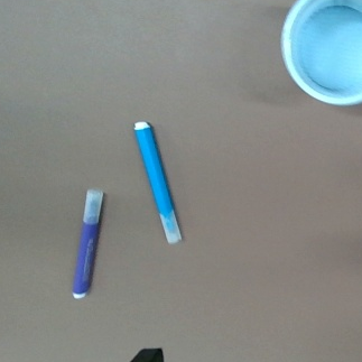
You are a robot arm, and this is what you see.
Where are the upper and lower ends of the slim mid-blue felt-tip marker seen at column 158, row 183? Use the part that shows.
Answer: column 140, row 121 and column 175, row 243
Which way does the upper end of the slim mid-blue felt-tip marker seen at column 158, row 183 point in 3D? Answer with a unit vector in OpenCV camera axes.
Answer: x=-0.24, y=-0.95, z=-0.20
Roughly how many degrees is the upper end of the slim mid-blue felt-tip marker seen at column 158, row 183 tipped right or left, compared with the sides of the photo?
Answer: left by 16°
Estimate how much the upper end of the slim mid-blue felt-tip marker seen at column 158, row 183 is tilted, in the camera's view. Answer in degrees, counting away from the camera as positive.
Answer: -12
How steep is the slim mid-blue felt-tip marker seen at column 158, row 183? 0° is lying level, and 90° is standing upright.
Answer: 2°
